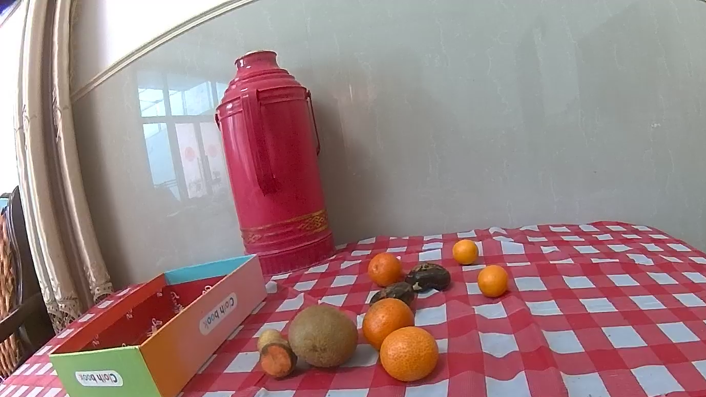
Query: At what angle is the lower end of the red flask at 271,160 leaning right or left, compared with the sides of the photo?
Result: 12° right
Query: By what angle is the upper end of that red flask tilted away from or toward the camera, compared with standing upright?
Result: 1° toward
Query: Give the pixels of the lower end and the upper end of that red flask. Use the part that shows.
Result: 296,269 and 251,52
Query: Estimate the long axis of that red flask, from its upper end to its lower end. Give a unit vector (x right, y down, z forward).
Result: [0.19, 0.97, 0.13]
